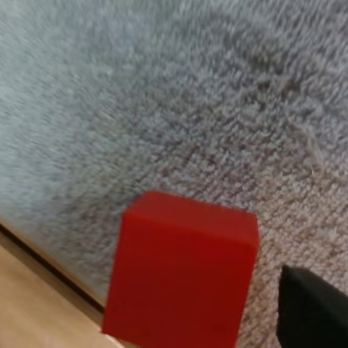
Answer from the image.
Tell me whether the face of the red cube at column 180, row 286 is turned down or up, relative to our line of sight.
down
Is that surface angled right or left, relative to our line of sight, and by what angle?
10 deg left
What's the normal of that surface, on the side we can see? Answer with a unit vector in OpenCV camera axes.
(-0.16, 0.12, -0.98)
